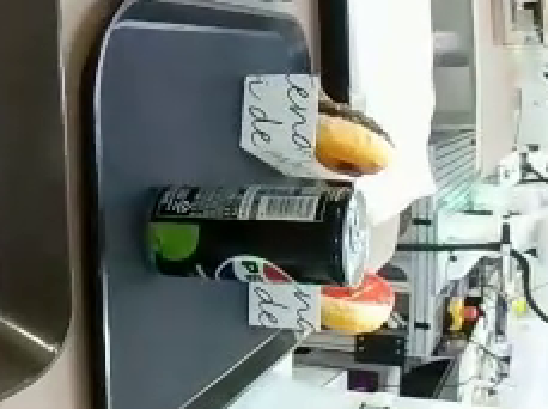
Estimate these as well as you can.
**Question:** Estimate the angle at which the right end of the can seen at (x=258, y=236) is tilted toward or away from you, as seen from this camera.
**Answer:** 20 deg toward me

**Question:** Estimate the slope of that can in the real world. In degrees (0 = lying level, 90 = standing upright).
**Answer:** 87 deg

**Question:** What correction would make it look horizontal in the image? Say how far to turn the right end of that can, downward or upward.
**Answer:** Turn it 1 deg upward

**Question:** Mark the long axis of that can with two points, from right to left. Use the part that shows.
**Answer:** (x=367, y=238) and (x=149, y=233)

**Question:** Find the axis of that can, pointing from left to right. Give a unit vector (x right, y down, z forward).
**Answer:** [0.95, 0.00, -0.32]

